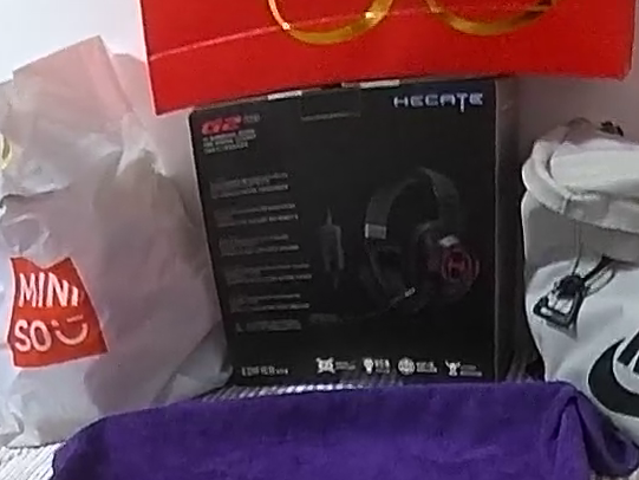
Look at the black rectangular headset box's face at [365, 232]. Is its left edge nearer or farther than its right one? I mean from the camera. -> Farther.
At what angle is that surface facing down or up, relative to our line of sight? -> Down by 16°.
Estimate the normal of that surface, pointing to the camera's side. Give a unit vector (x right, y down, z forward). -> (-0.34, 0.28, -0.90)
